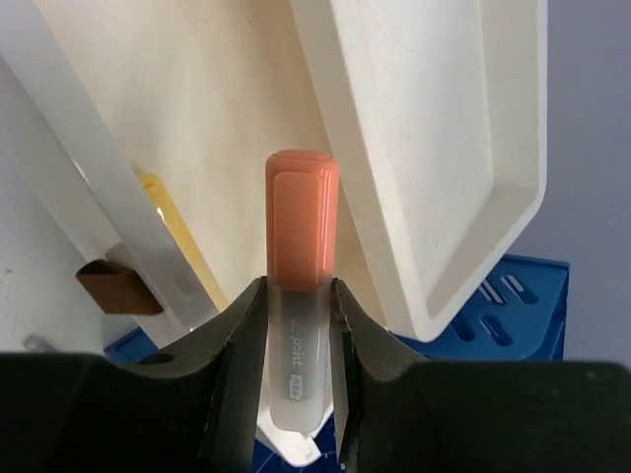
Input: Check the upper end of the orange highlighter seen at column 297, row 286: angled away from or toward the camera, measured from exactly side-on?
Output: Toward.
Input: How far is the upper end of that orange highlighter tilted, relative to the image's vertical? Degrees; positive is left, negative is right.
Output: -1
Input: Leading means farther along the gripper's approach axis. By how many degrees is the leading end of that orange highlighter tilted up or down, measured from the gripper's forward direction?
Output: Up by 65 deg.
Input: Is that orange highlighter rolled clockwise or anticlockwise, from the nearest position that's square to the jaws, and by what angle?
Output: Clockwise by 2 deg.
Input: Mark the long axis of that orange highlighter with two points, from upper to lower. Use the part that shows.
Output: column 300, row 150 and column 295, row 432
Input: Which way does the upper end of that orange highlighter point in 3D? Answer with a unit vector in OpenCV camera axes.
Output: x=0.03, y=-0.91, z=-0.42
